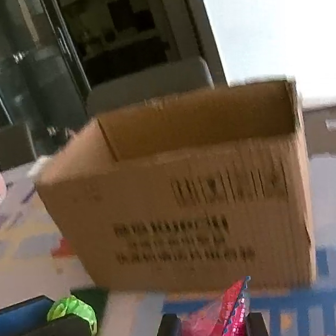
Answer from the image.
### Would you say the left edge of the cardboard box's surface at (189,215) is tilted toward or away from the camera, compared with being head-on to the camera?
away

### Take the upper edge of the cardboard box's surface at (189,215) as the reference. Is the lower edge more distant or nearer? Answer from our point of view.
more distant

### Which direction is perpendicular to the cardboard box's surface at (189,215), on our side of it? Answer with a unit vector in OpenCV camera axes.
[-0.28, 0.54, -0.79]

